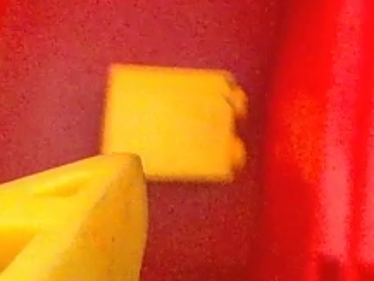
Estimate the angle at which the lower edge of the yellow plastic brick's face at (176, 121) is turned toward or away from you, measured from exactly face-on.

toward by 6 degrees

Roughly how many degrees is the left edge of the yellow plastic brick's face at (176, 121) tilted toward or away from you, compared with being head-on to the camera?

toward by 3 degrees

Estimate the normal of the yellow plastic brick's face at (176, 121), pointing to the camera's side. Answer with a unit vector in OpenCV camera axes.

x=0.07, y=-0.08, z=-0.99

